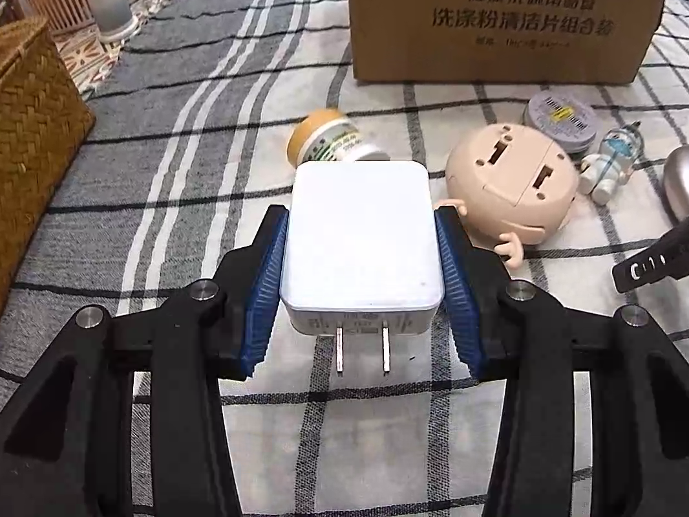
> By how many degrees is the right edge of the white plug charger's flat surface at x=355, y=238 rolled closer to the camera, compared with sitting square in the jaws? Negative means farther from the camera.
0
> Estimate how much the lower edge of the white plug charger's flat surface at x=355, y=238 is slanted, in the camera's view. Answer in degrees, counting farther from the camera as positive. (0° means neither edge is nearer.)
-32
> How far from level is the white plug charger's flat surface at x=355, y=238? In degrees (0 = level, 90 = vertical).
4 degrees
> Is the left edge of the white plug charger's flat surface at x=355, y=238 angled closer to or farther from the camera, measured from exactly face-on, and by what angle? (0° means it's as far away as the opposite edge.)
0 degrees
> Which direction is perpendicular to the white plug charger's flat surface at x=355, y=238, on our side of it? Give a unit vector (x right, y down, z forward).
(-0.02, -0.48, -0.88)
